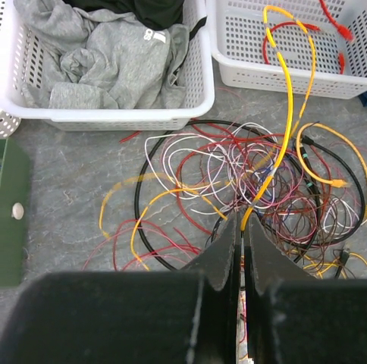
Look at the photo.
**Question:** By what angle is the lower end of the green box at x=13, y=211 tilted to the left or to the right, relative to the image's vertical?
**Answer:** left by 2 degrees

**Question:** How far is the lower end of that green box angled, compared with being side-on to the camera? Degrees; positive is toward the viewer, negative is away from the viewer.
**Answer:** 9

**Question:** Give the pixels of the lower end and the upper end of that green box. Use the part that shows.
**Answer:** x=11, y=286 and x=15, y=138

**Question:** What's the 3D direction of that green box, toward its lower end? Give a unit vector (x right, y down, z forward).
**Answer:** x=0.08, y=0.97, z=-0.21

